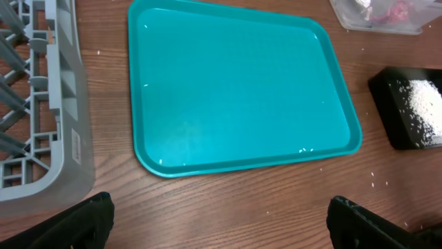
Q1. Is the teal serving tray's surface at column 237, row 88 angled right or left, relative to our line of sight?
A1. right

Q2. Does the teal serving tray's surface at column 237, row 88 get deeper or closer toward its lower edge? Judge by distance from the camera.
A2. closer

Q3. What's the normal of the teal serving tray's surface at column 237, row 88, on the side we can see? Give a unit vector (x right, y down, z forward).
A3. (0.32, -0.32, -0.89)

